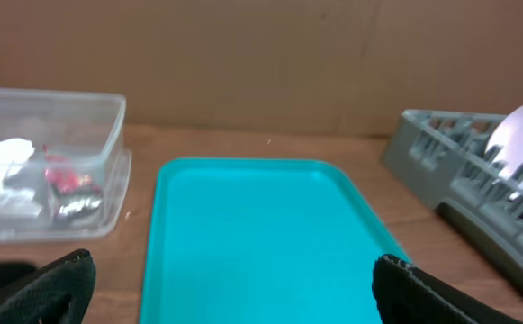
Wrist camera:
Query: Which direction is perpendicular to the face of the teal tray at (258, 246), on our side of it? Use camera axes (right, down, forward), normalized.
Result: (0.17, -0.83, -0.52)
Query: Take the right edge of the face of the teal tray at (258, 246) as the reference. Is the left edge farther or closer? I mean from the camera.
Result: Closer
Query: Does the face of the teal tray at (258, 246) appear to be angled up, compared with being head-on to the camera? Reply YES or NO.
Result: YES
